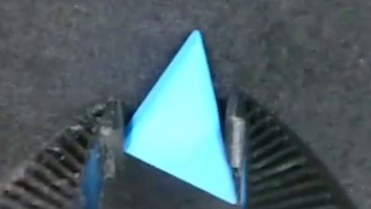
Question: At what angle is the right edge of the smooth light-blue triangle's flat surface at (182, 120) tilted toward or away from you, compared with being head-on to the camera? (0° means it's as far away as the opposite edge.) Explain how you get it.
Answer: Normal (right, down, forward): (0.03, 0.41, -0.91)
Result: 2° away

